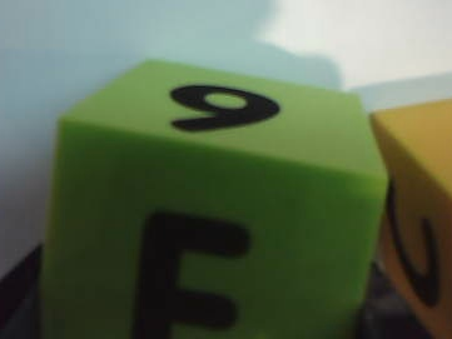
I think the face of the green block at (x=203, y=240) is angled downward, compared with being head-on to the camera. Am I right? Yes
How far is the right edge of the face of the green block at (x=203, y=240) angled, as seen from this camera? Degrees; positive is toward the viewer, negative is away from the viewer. 11
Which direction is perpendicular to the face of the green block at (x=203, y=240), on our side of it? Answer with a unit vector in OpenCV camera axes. [-0.14, 0.29, -0.95]
